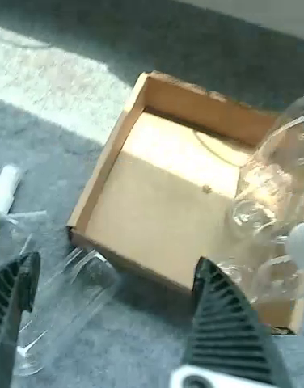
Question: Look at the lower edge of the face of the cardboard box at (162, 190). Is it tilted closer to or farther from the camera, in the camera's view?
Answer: closer to the camera

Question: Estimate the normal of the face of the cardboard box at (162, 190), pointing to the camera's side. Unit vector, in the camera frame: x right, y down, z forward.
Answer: [0.17, -0.40, -0.90]

